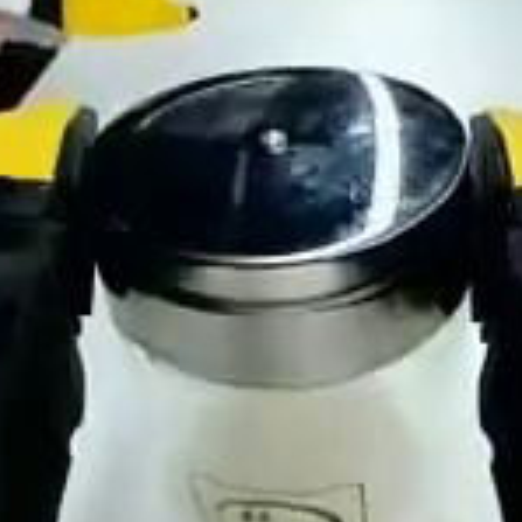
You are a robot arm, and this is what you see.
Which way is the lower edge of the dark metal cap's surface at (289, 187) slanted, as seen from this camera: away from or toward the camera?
toward
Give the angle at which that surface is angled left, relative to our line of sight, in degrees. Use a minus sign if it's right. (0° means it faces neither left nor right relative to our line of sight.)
4
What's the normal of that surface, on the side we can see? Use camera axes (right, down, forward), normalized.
[-0.07, -0.60, -0.80]
